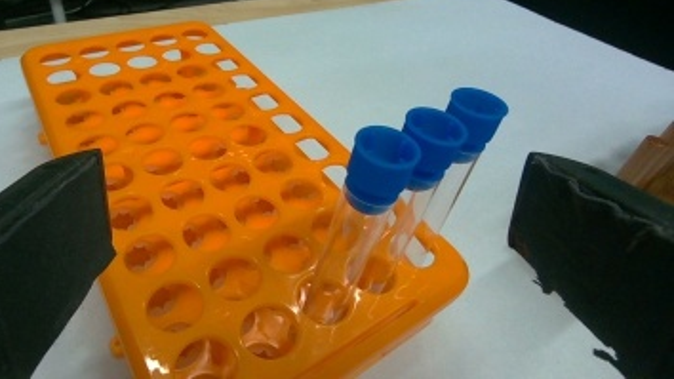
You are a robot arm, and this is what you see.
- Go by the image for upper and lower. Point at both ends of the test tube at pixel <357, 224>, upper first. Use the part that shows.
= <393, 129> and <319, 322>
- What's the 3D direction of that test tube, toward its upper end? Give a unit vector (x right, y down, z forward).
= x=0.21, y=-0.68, z=-0.70
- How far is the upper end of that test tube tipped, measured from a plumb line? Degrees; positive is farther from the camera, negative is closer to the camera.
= -1
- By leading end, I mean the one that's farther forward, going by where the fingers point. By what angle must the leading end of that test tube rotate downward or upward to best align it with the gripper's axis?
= turn it upward by 66 deg
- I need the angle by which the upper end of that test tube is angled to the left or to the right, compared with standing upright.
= 0 deg
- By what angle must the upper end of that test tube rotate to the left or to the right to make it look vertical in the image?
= turn it to the left by 21 deg
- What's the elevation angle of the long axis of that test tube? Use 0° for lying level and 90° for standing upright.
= 89 deg
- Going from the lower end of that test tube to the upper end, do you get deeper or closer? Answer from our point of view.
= closer
